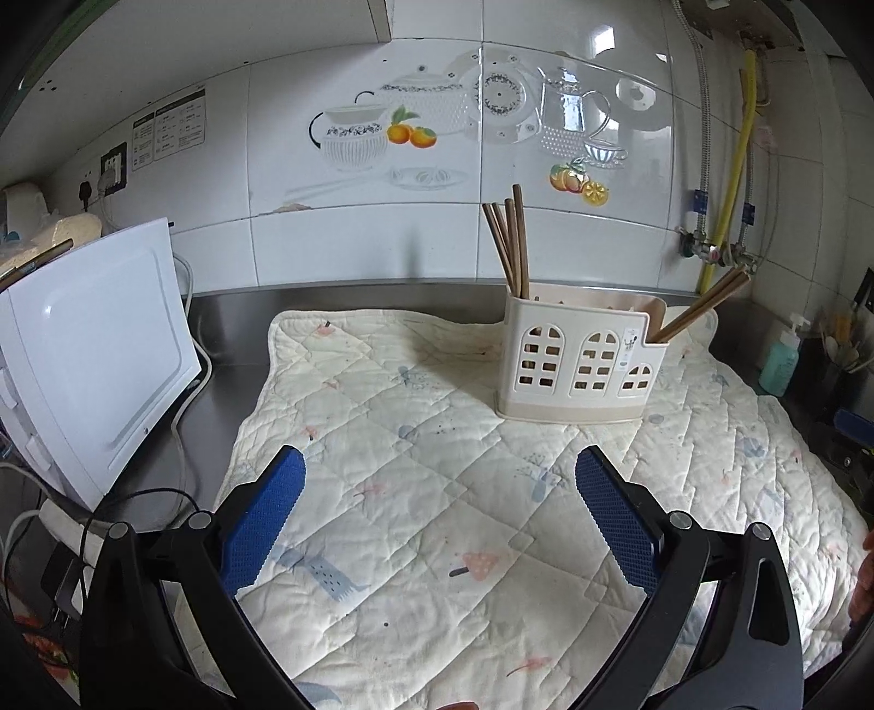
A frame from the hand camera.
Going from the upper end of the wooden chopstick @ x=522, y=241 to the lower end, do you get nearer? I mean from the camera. No
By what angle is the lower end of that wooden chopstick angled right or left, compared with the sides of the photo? Right by 5 degrees
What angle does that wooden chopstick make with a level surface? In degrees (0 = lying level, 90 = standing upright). 81 degrees
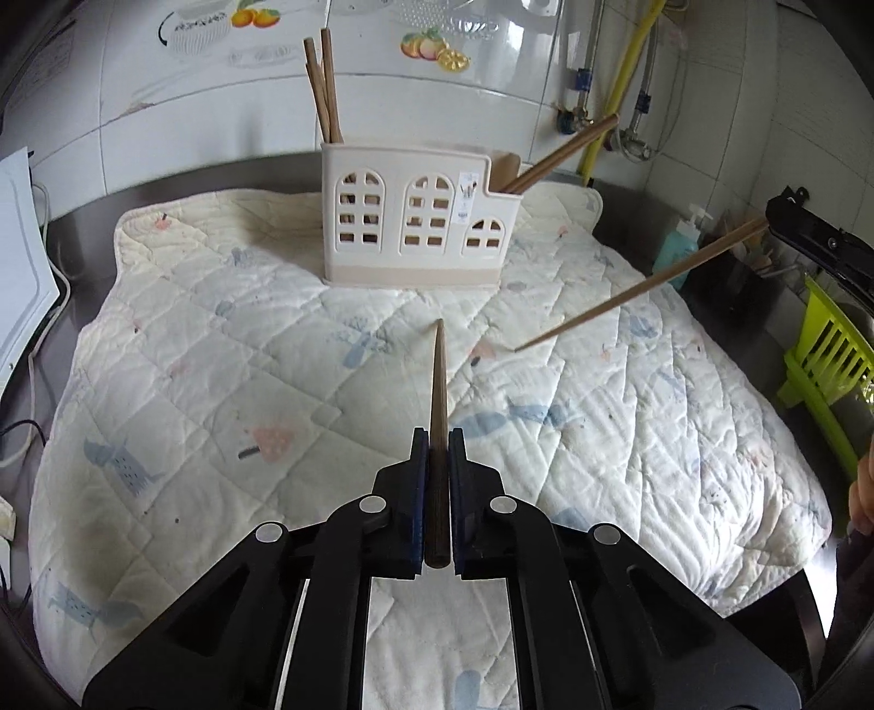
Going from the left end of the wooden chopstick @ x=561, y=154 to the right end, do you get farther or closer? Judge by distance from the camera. Closer
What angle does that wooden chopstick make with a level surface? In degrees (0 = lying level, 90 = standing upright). 54 degrees
